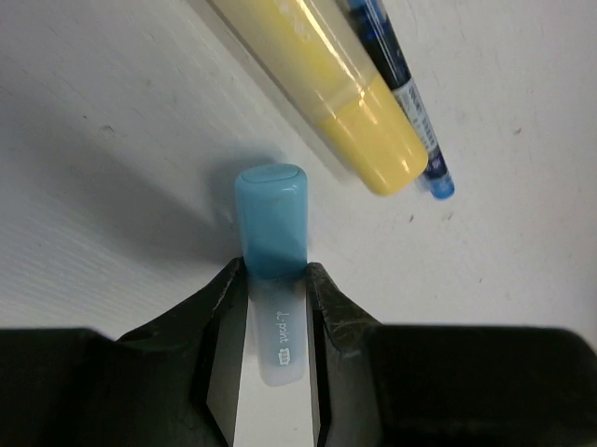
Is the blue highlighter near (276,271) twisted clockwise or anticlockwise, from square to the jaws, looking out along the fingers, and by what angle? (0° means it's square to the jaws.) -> anticlockwise by 1°
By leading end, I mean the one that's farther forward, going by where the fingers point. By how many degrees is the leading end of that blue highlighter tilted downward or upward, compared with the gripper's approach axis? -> up by 75°
